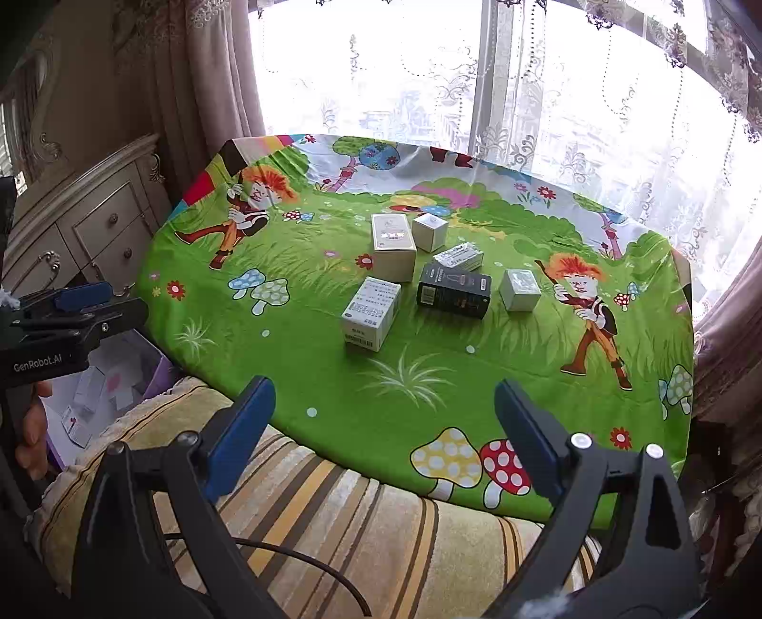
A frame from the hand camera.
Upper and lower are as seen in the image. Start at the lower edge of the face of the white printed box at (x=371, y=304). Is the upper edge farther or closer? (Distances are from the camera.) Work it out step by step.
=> Normal (right, down, forward): [-0.01, -0.67, -0.74]
Result: Farther
